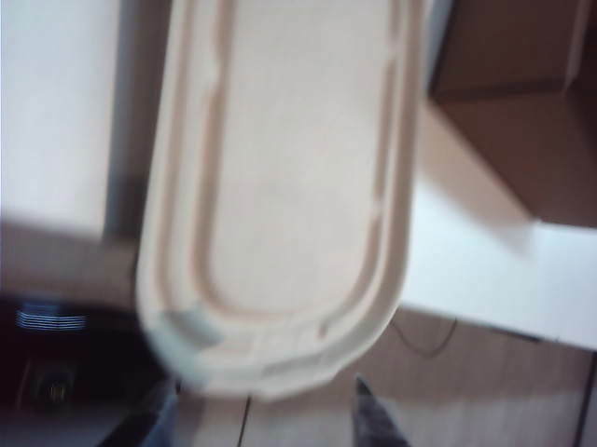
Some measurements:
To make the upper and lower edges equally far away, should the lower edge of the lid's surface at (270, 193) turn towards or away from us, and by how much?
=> Turn it towards us by 2 degrees
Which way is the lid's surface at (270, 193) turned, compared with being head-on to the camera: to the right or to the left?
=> Right
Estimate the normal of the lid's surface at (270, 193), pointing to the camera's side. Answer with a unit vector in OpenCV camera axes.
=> x=0.69, y=0.08, z=-0.72
